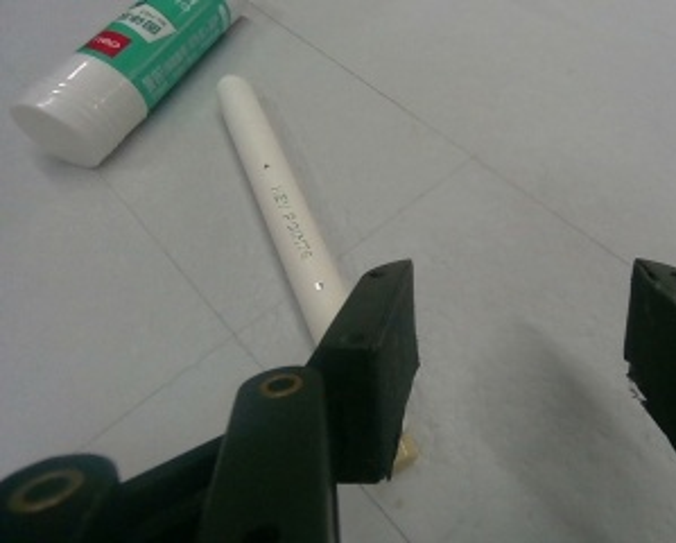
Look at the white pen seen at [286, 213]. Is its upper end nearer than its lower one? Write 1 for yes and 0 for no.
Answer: 0
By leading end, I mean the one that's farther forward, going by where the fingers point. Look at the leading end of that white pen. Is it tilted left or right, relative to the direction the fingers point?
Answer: Left
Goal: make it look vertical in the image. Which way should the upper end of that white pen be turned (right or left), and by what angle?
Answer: Turn it right by 23°
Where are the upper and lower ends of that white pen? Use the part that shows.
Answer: [228, 75] and [337, 335]
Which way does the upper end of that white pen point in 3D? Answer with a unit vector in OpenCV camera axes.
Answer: (-0.33, -0.74, 0.59)
